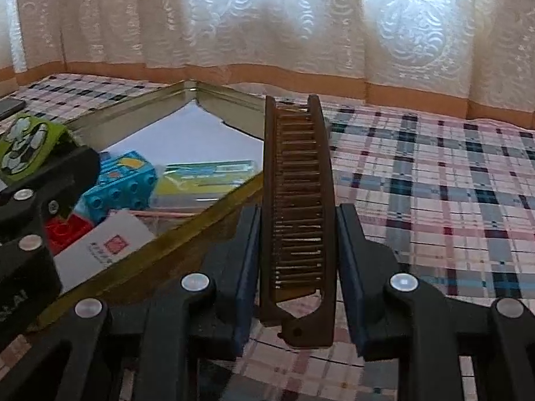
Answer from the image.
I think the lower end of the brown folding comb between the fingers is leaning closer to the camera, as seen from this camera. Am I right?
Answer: Yes.
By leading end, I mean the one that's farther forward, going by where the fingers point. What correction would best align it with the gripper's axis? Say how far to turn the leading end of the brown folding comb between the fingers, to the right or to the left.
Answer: Turn it left by 1 deg.
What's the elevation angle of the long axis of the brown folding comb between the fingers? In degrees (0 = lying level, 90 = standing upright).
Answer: 26 deg.
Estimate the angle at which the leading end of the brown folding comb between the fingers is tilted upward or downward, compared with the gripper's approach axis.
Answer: Up by 35 deg.
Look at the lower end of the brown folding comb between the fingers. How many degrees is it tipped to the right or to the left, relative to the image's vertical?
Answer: 0 deg.
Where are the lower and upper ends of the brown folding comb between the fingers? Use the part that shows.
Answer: (296, 348) and (298, 95)
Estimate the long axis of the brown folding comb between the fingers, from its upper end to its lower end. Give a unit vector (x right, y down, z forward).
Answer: [-0.05, 0.89, -0.46]
